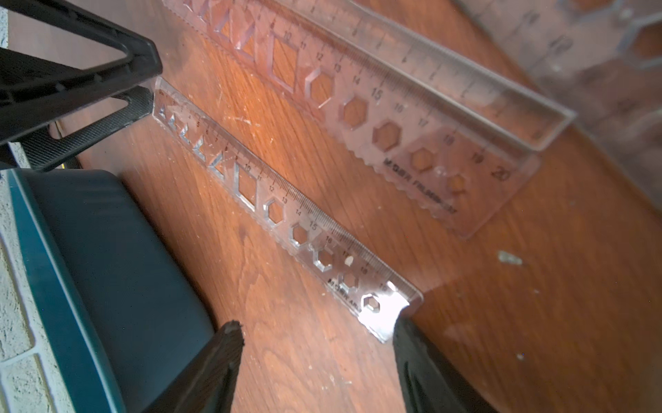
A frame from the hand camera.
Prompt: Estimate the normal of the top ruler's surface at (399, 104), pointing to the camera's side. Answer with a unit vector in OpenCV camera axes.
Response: [-0.50, 0.16, -0.85]

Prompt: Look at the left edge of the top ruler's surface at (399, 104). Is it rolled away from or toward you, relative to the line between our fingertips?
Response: away from me

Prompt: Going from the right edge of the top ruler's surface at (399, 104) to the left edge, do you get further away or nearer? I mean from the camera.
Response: further away

